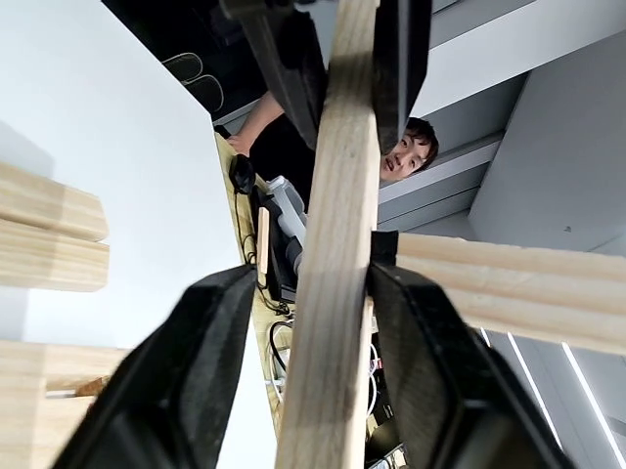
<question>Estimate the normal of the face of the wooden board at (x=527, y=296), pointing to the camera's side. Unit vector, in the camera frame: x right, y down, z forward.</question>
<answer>[-0.01, -0.33, -0.94]</answer>
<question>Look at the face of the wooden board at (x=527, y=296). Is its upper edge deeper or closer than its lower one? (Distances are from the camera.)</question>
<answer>Deeper</answer>
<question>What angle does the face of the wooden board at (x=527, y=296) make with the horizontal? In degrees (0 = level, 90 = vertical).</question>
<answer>72°</answer>
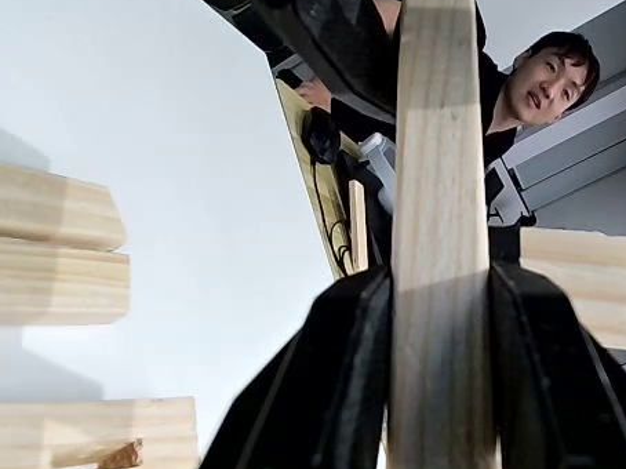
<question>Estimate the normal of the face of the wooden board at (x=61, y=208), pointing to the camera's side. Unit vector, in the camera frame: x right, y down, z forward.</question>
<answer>[0.81, -0.39, -0.44]</answer>
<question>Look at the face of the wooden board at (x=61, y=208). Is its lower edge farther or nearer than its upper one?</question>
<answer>Nearer</answer>
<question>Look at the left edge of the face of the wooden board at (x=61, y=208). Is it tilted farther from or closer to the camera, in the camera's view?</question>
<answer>Closer</answer>
